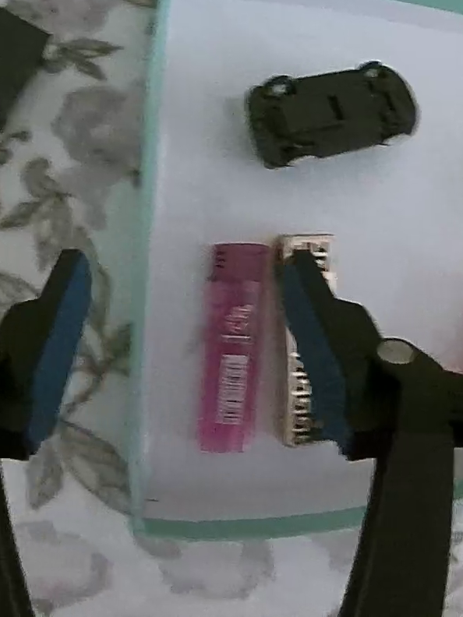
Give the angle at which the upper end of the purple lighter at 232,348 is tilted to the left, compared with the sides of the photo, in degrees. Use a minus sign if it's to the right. -6
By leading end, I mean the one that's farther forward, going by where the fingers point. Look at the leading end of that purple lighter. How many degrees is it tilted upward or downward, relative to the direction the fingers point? up by 54°
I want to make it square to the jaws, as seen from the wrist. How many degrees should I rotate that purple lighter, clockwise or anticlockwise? turn it anticlockwise by 7°
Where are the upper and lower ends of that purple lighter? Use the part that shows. 242,242 and 221,452
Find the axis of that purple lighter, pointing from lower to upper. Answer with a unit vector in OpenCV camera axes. x=0.08, y=-1.00, z=0.03
